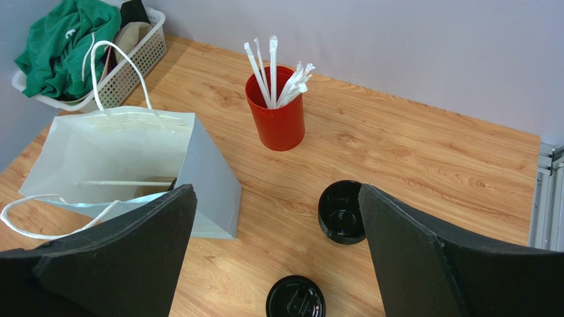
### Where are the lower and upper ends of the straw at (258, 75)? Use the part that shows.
(270, 107) and (245, 42)

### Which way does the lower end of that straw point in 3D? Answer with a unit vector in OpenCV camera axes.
x=0.32, y=0.80, z=0.51

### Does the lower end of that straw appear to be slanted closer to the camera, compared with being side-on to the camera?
no

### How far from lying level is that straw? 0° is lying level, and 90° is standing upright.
58 degrees

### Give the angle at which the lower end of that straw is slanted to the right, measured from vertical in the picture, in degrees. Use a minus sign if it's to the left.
21

